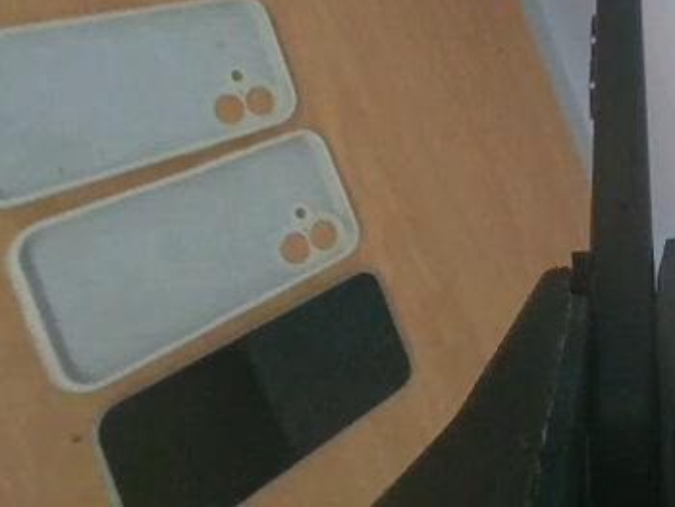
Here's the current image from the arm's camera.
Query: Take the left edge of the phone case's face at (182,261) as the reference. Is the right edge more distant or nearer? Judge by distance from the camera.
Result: more distant
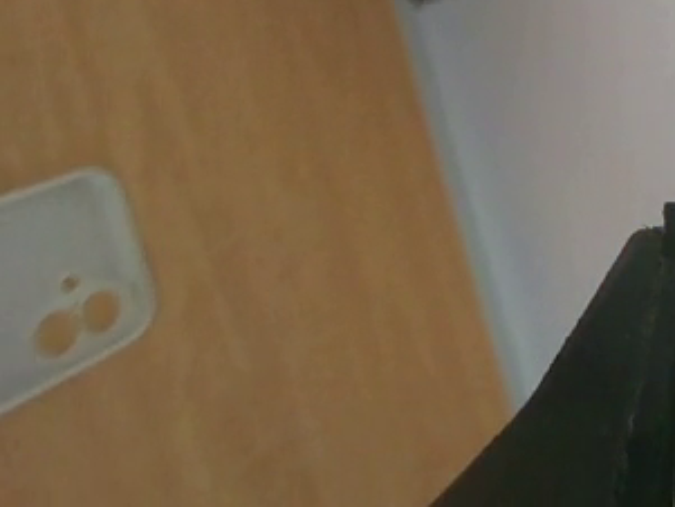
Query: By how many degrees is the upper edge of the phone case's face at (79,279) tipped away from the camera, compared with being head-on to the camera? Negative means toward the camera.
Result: 1
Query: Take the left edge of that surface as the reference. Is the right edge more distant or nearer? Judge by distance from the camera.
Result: more distant
